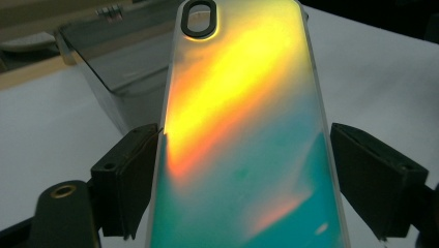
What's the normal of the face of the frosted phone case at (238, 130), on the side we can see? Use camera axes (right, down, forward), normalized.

[-0.06, -0.41, -0.91]

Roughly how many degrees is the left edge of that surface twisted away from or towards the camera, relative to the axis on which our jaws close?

3° away

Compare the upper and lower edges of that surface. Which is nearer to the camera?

Lower

